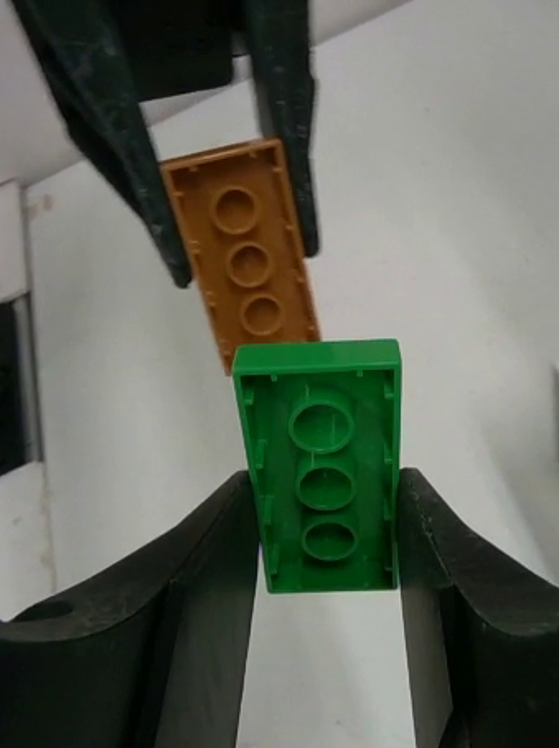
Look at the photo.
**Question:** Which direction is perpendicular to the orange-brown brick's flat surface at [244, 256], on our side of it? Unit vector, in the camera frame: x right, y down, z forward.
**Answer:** [0.15, 0.41, -0.90]

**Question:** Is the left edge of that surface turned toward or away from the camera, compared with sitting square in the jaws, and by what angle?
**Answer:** Toward the camera by 14 degrees

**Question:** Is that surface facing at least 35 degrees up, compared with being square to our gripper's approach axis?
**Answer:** No

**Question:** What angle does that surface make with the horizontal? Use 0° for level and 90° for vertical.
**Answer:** 64 degrees

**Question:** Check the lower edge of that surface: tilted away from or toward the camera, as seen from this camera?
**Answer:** Away from the camera

